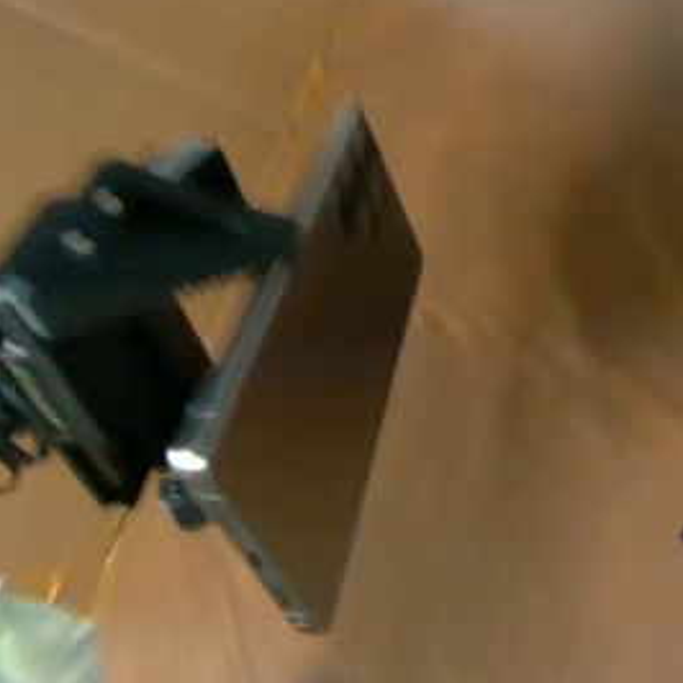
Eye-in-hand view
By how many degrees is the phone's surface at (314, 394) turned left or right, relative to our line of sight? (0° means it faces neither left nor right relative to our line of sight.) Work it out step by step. Normal (right, down, forward): x=0.91, y=-0.05, z=-0.42
Result: 63° right
